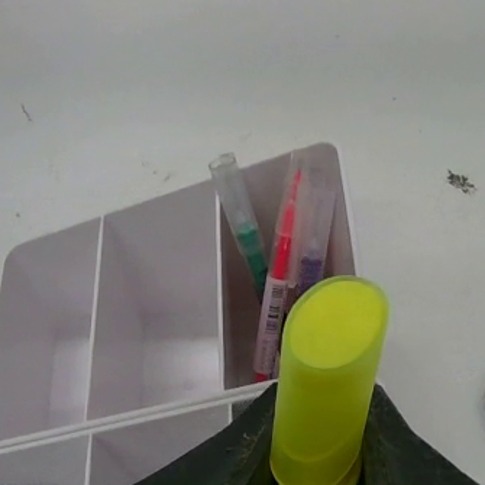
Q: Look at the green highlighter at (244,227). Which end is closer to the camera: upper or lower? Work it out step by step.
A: Ends: upper (220,155); lower (267,295)
Axis, lower to upper (right, down, forward): x=-0.30, y=-0.89, z=-0.34
Result: upper
